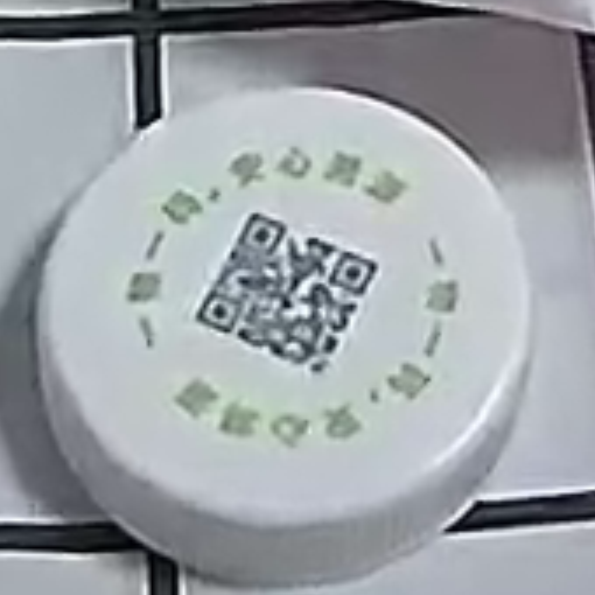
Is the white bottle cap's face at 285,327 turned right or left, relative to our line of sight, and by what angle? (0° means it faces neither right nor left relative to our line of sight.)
0°
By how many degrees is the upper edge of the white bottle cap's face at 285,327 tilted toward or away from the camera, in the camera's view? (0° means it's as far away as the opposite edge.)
23° away
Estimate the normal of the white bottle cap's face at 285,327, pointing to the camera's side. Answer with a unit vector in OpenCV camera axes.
x=0.01, y=-0.41, z=-0.91
